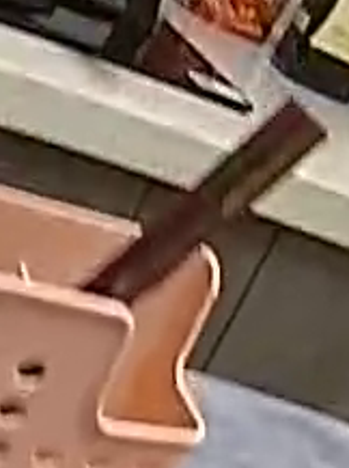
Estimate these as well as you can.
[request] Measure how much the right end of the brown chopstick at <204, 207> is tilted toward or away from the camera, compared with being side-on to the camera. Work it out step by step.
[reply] Ends: right <311, 114>; left <95, 300>
Axis, left to right (right, down, forward): [0.76, -0.64, -0.13]
Result: 6° toward the camera
